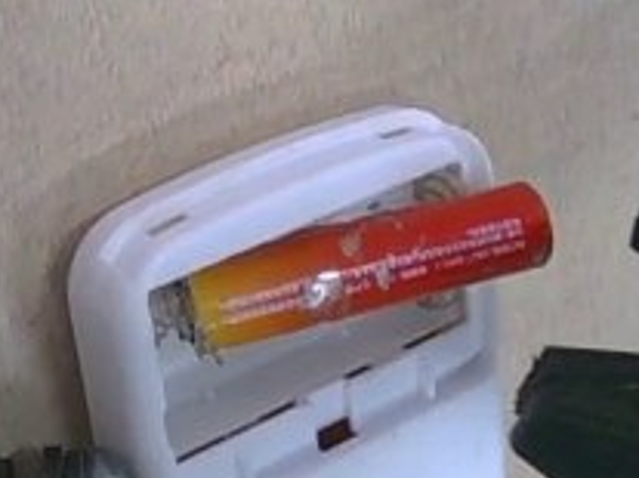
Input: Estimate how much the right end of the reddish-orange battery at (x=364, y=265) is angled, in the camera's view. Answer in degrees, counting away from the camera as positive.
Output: 23
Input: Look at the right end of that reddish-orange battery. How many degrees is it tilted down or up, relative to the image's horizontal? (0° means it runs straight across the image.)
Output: 15° up.
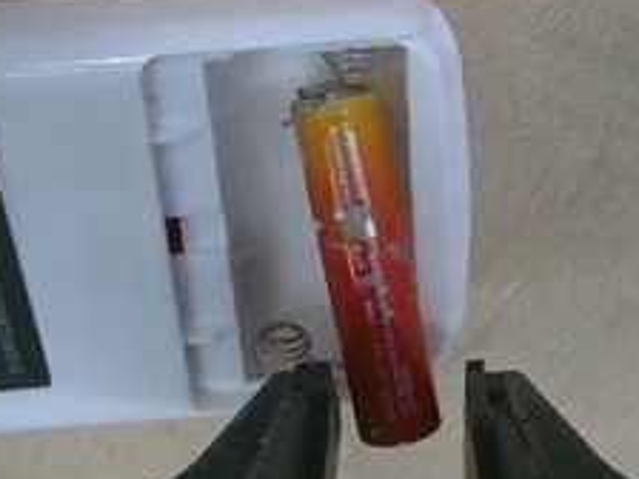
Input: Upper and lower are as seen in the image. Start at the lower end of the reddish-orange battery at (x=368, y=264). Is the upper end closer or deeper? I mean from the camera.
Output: Closer.
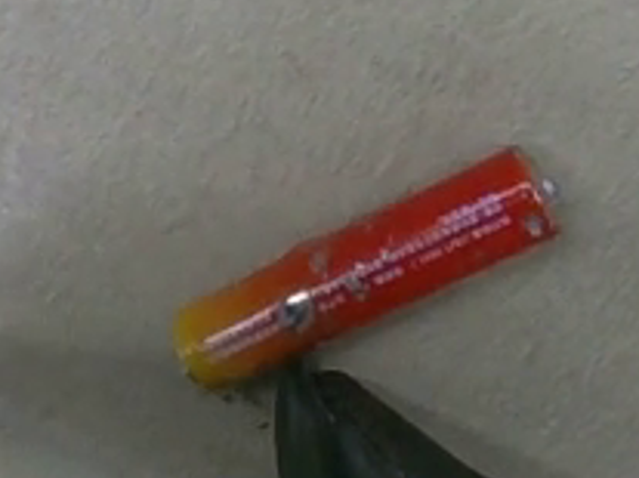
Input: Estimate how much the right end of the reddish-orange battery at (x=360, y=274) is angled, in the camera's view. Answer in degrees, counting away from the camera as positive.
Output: -14
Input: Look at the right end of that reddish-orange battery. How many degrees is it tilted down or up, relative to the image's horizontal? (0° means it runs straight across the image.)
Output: 25° up.
